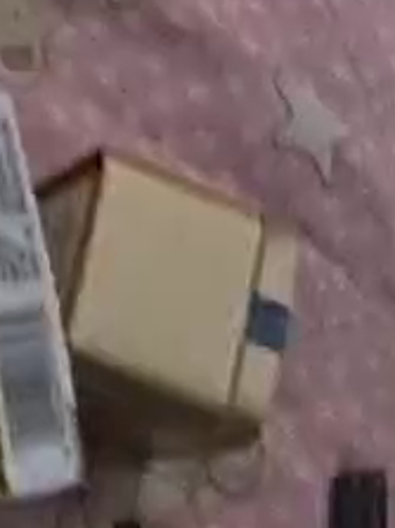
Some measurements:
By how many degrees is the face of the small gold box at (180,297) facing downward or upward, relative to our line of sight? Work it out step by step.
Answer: Normal (right, down, forward): [0.51, -0.18, -0.84]
Result: 10 degrees upward
